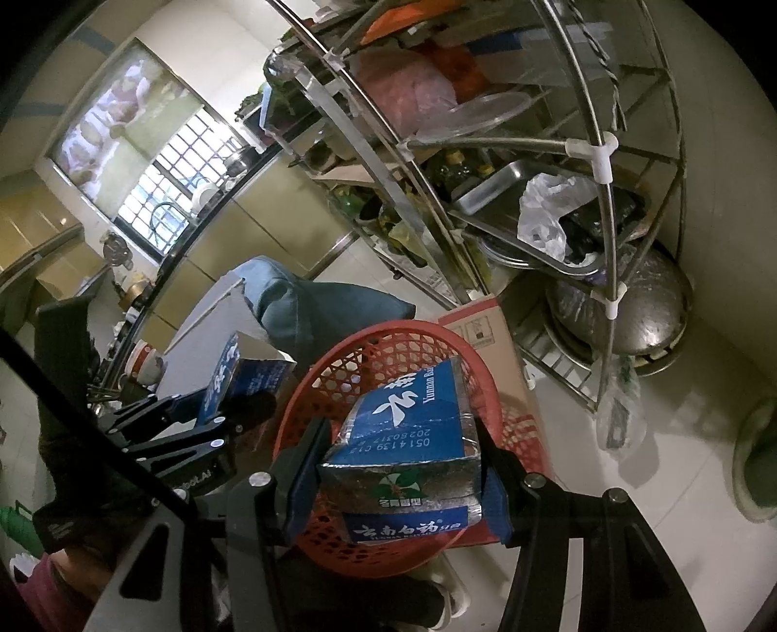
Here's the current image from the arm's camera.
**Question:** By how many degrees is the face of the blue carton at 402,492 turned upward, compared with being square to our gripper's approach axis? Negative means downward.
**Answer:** 1

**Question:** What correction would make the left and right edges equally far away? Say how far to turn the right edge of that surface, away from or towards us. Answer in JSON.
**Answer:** {"turn": "away", "degrees": 5}

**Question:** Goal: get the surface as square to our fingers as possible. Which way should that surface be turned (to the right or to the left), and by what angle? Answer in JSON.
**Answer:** {"turn": "right", "degrees": 6}

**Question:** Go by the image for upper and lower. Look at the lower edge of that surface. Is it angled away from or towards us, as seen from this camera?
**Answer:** away

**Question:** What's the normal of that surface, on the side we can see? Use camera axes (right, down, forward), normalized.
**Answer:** (-0.11, 0.15, -0.98)

